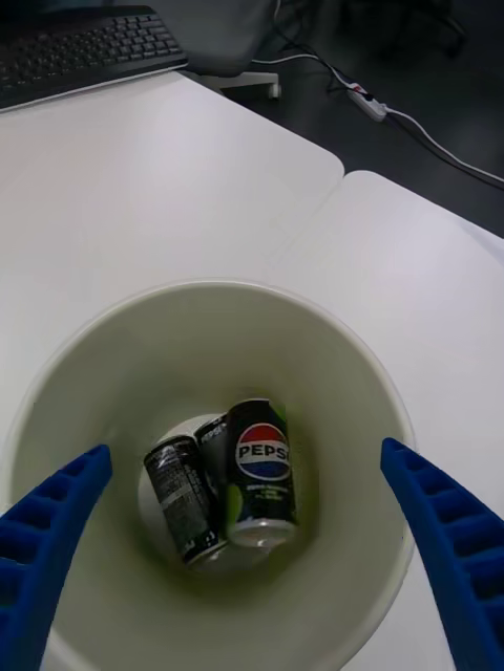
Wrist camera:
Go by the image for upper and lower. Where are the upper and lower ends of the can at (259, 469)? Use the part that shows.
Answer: (257, 398) and (262, 548)
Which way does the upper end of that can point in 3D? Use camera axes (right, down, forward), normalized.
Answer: x=-0.02, y=-0.81, z=0.58
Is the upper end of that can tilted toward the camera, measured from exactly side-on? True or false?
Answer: false
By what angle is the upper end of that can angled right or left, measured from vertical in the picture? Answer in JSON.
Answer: {"direction": "left", "degrees": 2}
